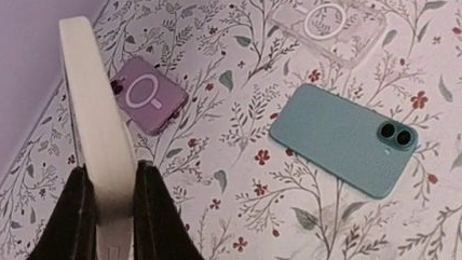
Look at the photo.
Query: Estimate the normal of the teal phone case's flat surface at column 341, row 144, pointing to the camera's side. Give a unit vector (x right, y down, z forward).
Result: [-0.41, -0.40, -0.82]
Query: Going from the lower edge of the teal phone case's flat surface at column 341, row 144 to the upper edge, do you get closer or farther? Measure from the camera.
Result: Farther.
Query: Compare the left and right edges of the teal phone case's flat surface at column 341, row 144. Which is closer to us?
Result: Right.
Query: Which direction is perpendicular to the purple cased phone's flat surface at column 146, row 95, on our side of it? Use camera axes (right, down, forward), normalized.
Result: [-0.41, -0.42, -0.81]
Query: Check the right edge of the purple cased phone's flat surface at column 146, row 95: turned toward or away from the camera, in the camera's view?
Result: Toward.
